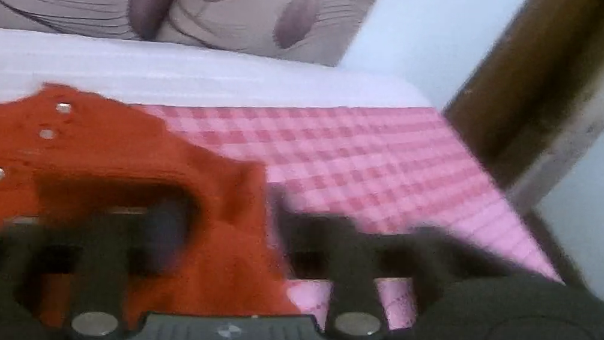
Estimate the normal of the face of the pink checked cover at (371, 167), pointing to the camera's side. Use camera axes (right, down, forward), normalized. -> [0.49, -0.64, -0.60]
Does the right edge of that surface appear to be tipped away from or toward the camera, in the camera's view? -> Away from the camera
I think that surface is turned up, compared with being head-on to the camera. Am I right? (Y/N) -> Y
